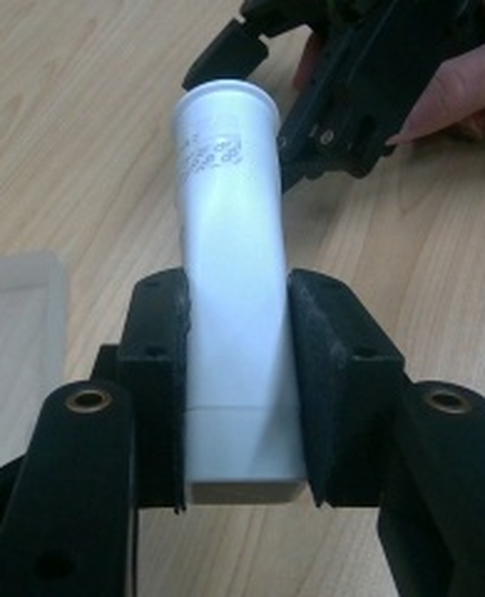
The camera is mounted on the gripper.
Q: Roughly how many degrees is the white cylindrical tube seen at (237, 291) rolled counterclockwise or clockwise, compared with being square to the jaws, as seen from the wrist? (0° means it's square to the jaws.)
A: counterclockwise by 1°
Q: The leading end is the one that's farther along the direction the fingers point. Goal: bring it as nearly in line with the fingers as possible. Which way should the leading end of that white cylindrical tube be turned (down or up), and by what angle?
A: turn it down by 47°
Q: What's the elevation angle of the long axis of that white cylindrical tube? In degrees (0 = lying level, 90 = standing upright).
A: 9°
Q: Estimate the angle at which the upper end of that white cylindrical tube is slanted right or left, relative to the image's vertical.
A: left by 3°
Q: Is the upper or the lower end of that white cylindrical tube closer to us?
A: the lower end
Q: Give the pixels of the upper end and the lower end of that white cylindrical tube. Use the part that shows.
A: (225, 80) and (248, 501)
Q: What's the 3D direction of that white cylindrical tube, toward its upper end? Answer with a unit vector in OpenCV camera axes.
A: x=-0.05, y=-0.90, z=0.43
